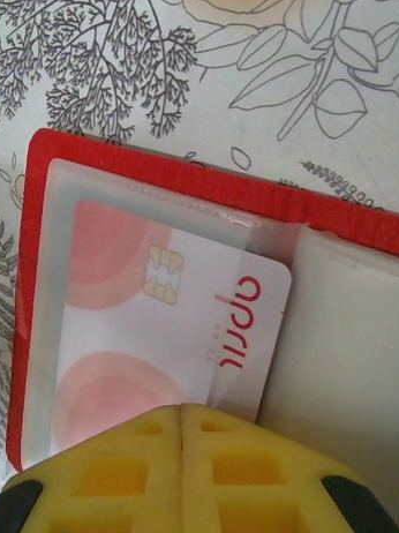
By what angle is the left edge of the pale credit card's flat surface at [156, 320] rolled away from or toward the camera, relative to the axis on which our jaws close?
36 degrees away from the camera

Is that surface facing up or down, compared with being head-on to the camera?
down

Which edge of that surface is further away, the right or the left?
the left edge

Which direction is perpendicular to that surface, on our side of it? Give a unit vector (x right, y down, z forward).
(-0.54, 0.17, -0.83)

